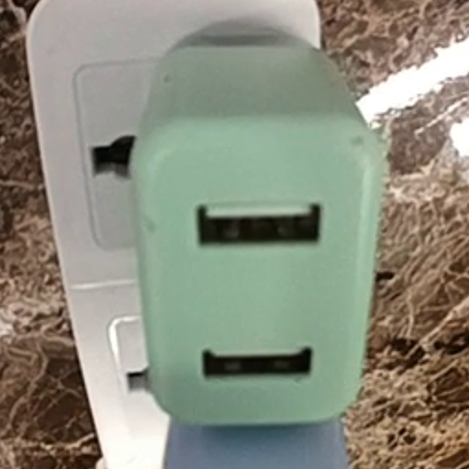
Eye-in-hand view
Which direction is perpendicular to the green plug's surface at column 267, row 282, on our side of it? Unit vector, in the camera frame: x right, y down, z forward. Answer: [0.03, 0.46, -0.89]
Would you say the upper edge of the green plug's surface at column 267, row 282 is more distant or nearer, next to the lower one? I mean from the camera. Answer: Nearer
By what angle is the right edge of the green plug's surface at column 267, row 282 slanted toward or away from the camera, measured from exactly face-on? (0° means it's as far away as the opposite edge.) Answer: 5° away from the camera
